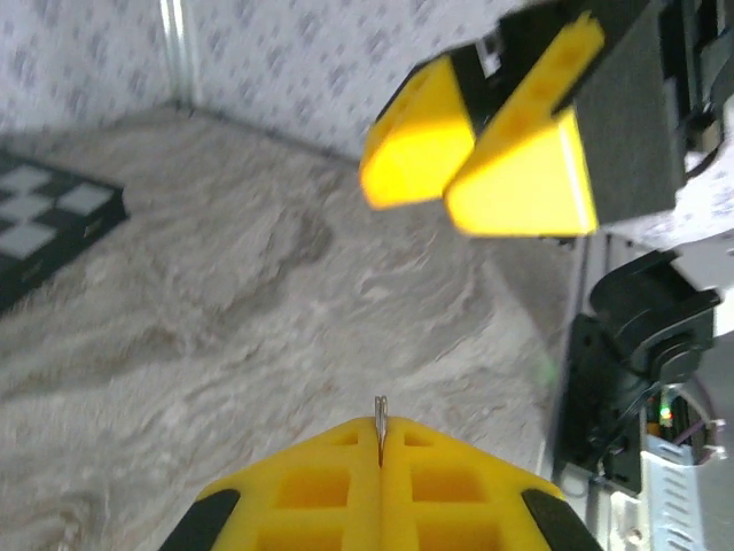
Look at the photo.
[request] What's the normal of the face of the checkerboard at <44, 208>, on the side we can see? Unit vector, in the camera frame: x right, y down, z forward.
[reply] (0.14, -0.74, -0.66)
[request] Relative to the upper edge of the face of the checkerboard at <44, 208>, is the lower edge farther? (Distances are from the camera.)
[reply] nope
